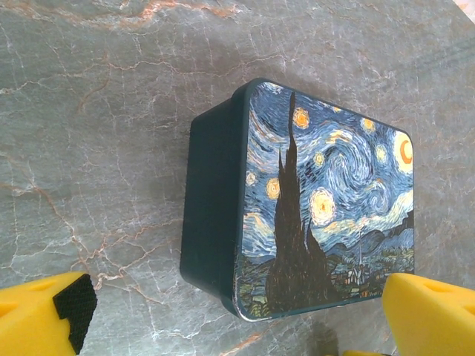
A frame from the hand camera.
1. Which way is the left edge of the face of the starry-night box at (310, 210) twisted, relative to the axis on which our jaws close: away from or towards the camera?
Towards the camera.
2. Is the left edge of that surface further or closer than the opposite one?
Closer.
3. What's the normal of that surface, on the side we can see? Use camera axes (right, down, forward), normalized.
(0.55, -0.06, -0.83)
